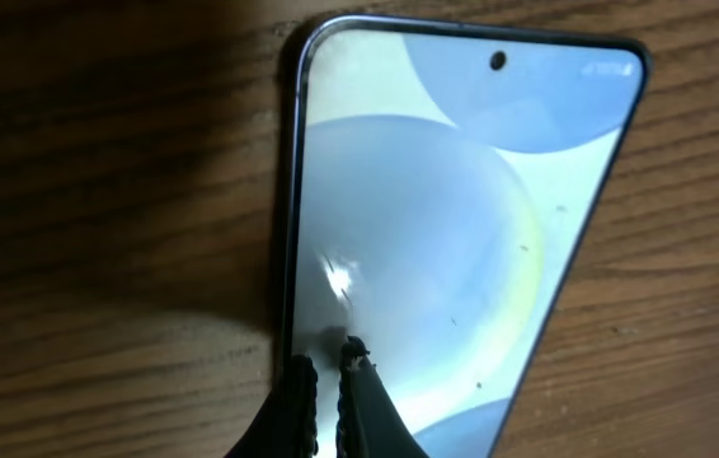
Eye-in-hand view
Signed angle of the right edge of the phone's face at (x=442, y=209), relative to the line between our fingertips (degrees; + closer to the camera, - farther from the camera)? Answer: -13
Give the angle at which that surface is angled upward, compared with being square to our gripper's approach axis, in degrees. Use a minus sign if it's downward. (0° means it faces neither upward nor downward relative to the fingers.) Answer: -2
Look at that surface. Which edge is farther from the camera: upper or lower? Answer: The lower edge
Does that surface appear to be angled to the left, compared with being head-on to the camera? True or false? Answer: False
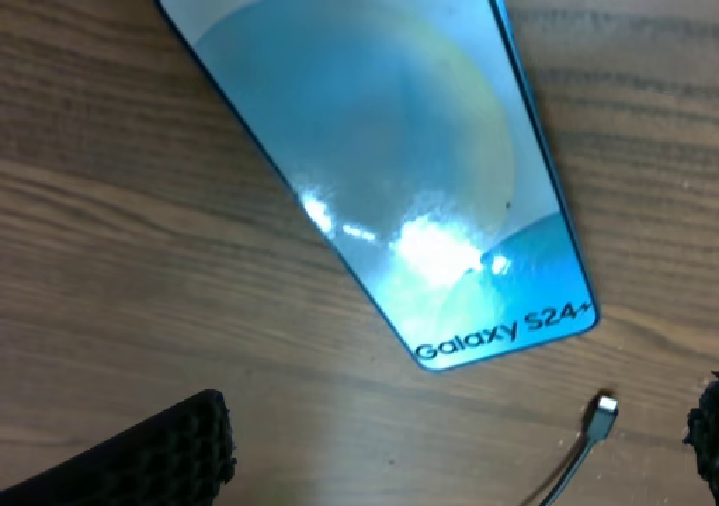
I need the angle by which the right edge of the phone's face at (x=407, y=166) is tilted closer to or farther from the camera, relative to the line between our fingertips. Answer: Closer to the camera by 1°
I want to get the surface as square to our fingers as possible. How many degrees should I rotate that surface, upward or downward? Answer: Turn it upward by 12°
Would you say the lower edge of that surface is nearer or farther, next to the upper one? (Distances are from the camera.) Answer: Farther
